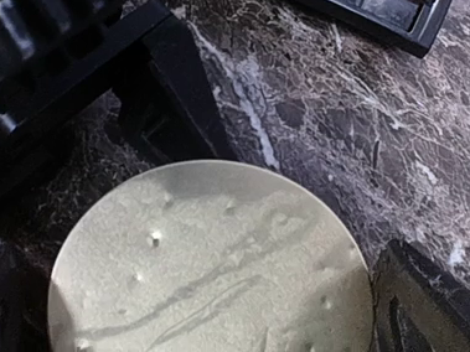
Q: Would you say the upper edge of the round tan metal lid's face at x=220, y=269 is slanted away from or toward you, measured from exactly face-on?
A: Away from me.
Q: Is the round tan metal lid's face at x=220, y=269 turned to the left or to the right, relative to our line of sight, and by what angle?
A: To the right by 6 deg.
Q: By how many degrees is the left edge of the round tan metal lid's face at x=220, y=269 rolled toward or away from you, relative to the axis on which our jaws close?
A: Toward me by 4 deg.
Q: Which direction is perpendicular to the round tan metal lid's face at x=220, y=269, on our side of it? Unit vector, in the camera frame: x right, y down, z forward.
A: [0.13, -0.41, -0.90]
